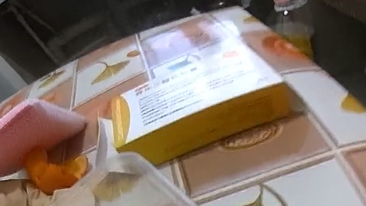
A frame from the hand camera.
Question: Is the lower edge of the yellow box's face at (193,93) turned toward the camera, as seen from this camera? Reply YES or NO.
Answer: YES

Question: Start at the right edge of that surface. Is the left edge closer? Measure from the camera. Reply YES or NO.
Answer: NO

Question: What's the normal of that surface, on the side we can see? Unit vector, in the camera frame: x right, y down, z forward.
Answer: (-0.37, -0.77, -0.53)

